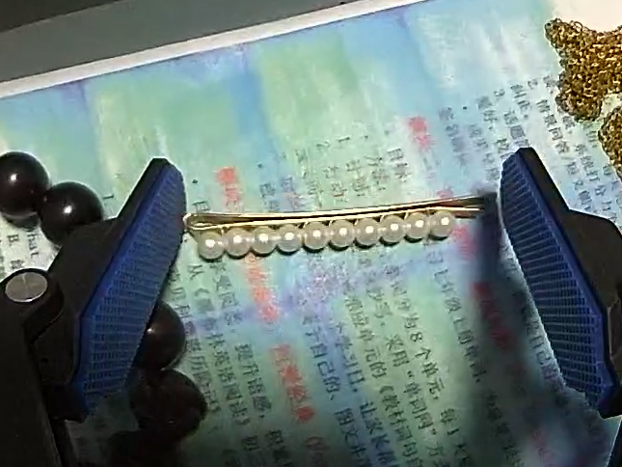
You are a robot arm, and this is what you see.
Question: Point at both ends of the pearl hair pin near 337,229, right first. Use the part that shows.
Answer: 487,212 and 186,237

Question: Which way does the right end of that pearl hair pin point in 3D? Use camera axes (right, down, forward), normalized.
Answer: x=0.99, y=-0.08, z=0.09

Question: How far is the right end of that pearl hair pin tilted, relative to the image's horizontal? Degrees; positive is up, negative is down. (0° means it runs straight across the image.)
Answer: 5

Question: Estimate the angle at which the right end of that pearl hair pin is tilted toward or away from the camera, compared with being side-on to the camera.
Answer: Away by 8 deg

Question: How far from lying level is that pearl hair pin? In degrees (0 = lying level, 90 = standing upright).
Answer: 0 deg

